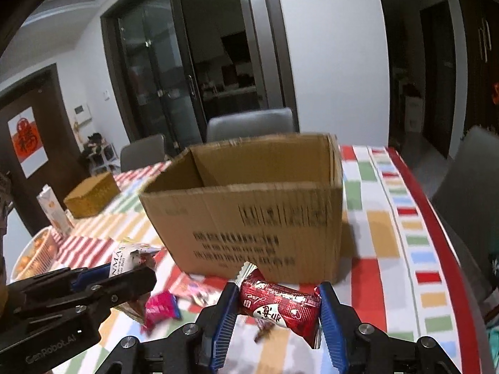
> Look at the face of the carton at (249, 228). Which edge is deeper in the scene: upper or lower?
The lower edge
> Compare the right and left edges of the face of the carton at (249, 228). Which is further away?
The left edge
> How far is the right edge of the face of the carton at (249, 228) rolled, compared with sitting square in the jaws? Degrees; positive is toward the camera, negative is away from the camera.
11
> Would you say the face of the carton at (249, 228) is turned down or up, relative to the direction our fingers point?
Down
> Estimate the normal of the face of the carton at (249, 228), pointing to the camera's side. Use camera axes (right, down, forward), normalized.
x=-0.28, y=0.53, z=-0.80
